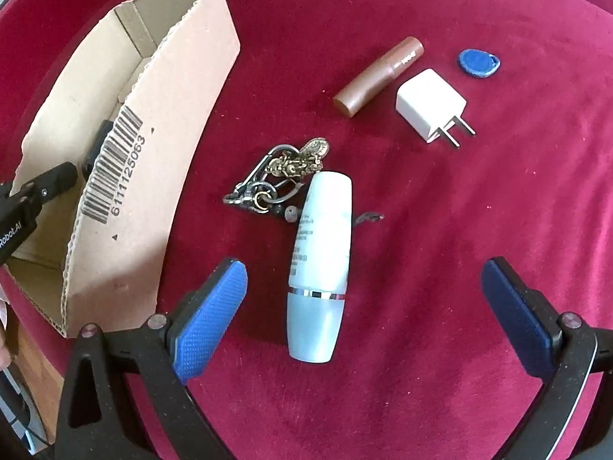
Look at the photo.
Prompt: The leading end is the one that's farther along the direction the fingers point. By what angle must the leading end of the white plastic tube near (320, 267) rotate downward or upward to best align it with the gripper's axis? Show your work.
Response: Ends: upper (333, 171); lower (309, 362)
Axis, lower to upper (right, down, forward): [0.15, -0.98, 0.16]
Fingers: [0.19, -0.43, 0.88]
Result: turn it 54° down

